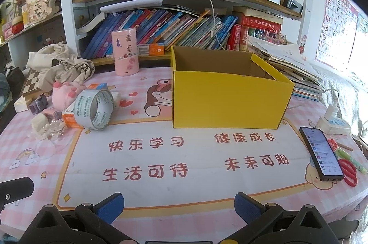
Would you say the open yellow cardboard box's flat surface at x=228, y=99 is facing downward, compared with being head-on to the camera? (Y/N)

Y

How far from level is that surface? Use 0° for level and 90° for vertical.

89°

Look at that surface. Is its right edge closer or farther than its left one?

farther

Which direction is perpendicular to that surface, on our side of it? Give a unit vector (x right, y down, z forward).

(0.08, 0.62, -0.78)

